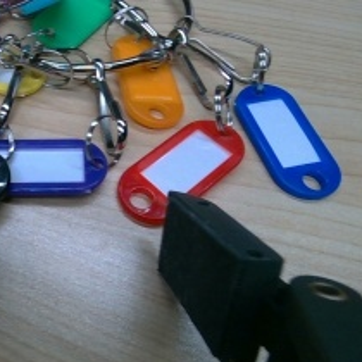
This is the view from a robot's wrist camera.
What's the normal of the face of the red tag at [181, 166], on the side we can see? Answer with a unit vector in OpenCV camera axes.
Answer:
x=0.32, y=-0.52, z=-0.79
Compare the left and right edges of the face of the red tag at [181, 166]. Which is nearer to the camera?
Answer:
the left edge
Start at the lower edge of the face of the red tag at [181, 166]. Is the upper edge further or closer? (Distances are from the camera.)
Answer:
further
